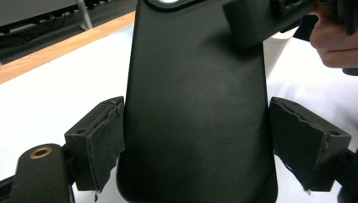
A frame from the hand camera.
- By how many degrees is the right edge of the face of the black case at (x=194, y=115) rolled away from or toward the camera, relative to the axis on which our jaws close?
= 5° toward.
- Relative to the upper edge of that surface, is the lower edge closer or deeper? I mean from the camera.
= Closer.
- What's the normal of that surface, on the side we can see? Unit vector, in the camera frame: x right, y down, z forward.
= (-0.08, -0.26, -0.96)
